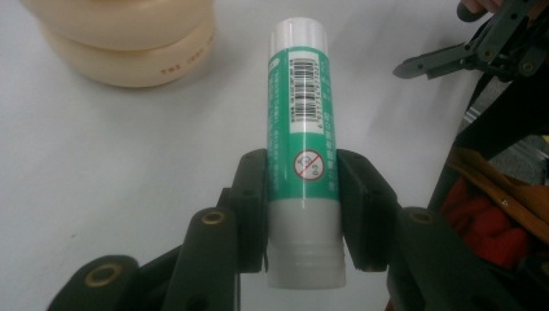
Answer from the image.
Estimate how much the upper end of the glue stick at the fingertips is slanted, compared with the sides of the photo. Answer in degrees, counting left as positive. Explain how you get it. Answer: Ends: upper column 301, row 17; lower column 304, row 288
Result: 1
